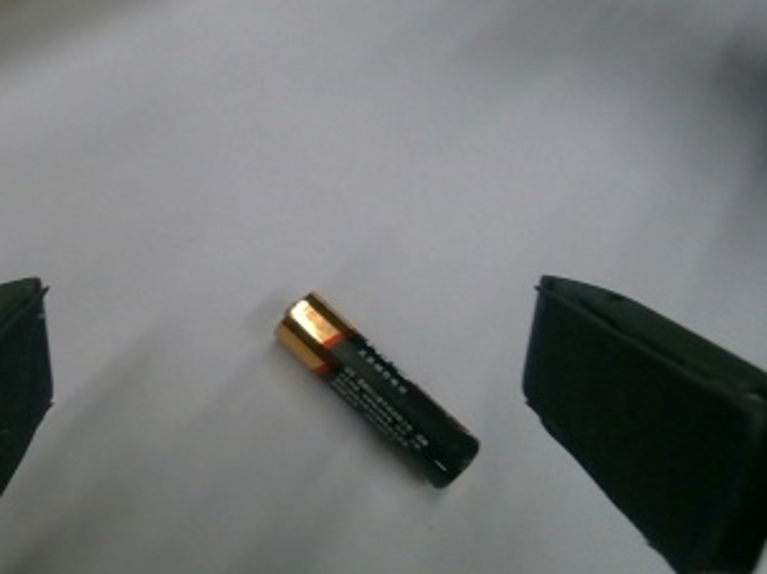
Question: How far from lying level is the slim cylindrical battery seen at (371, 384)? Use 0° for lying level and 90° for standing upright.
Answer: 2 deg

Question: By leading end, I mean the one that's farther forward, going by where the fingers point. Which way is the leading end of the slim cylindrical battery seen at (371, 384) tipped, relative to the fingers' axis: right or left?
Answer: Left

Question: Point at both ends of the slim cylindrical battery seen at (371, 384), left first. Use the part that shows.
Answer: (289, 307) and (462, 470)

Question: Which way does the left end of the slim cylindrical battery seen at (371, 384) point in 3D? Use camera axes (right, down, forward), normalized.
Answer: (-0.74, -0.66, 0.10)

